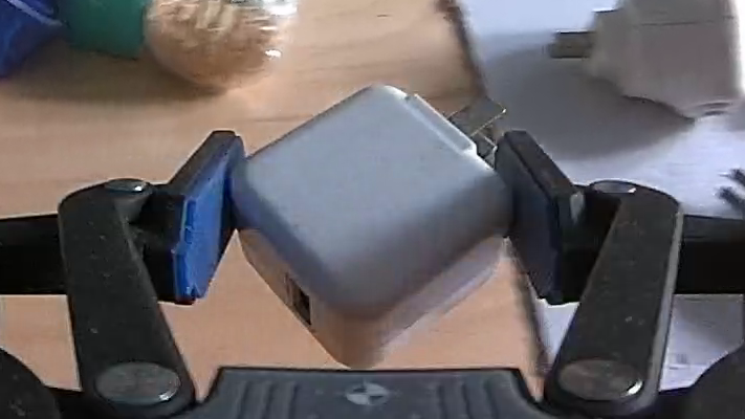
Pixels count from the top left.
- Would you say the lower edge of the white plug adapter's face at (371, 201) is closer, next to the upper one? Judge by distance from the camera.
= Yes.
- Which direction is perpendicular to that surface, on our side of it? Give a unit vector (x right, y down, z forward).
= [0.02, -0.53, -0.85]
